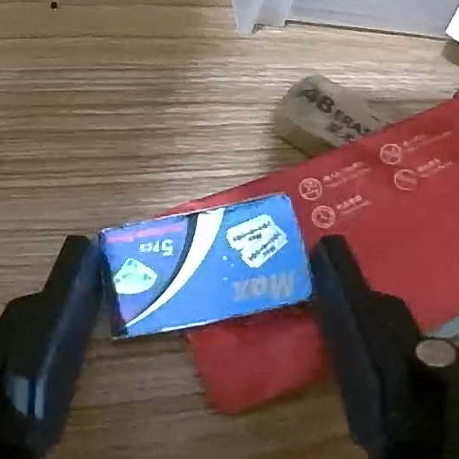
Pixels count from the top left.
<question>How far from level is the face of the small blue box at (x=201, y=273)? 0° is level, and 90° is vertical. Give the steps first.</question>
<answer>Normal (right, down, forward): x=0.05, y=-0.20, z=-0.98
Up: x=0.23, y=-0.42, z=-0.88
Result: 17°</answer>
